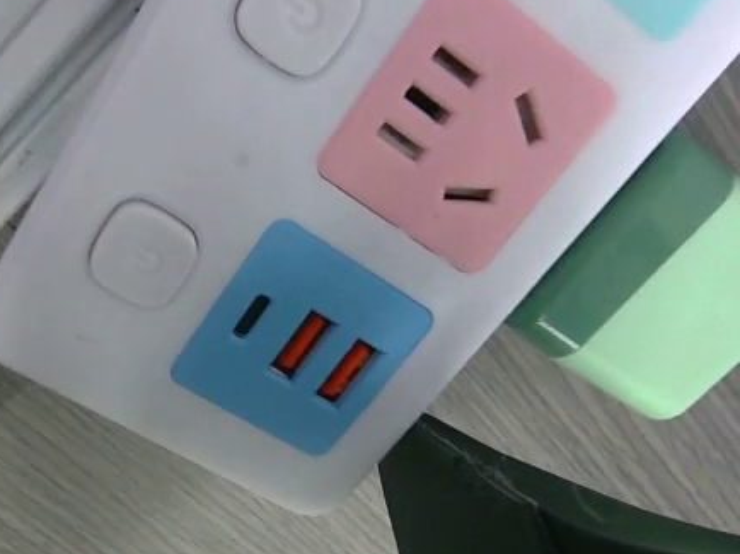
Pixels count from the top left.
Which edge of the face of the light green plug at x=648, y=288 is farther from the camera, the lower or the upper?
the lower edge
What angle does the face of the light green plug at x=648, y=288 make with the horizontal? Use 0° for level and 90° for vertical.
2°
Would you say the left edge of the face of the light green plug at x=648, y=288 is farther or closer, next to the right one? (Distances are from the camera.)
closer
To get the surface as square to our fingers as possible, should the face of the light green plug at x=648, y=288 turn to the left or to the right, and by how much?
0°
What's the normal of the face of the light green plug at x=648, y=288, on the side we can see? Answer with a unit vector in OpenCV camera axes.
[0.25, 0.30, -0.92]
